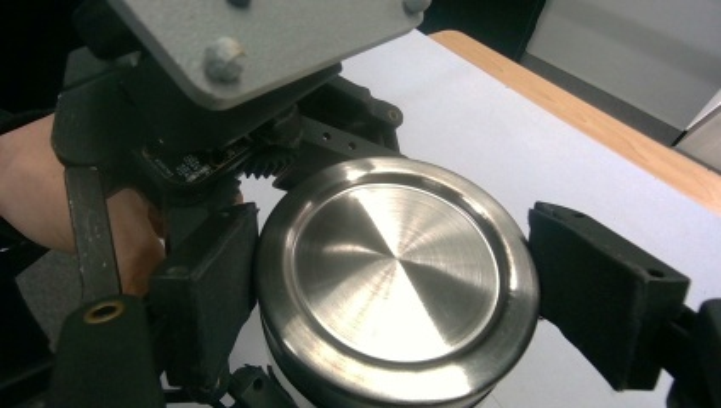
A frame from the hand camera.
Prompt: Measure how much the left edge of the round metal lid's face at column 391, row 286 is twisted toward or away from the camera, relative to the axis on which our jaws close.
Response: toward the camera by 4 degrees

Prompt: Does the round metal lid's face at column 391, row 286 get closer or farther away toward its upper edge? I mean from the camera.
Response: farther away

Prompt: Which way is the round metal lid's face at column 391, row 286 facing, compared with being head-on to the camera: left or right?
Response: right

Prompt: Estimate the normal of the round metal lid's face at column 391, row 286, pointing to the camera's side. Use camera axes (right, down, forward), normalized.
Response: [0.09, -0.58, -0.81]

